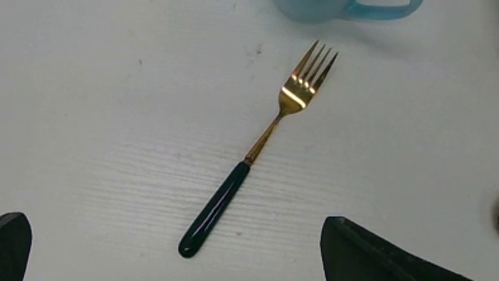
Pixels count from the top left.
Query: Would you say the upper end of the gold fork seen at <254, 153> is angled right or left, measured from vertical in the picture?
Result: Right.
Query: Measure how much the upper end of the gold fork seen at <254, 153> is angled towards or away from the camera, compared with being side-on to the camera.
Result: 14° away from the camera.
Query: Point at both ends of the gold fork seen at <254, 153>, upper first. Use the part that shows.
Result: <329, 47> and <182, 255>
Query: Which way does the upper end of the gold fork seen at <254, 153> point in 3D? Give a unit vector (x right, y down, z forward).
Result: (0.56, -0.79, 0.25)
